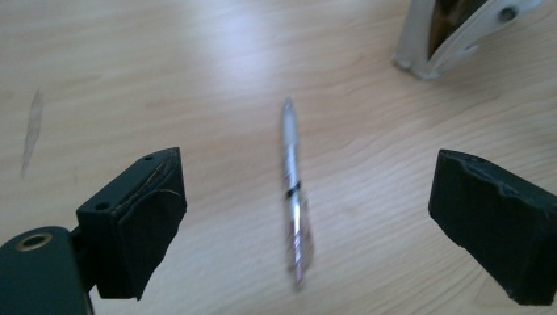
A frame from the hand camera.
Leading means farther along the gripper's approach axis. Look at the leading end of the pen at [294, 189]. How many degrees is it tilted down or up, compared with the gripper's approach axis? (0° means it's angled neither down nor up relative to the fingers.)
up by 39 degrees
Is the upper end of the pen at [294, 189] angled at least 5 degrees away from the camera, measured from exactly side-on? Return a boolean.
true
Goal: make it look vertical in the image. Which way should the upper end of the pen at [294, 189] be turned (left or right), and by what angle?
turn it right by 6 degrees
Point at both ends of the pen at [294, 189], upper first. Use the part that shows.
[285, 99] and [304, 286]
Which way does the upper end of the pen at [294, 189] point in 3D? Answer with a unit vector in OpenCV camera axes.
x=-0.06, y=-0.84, z=0.55
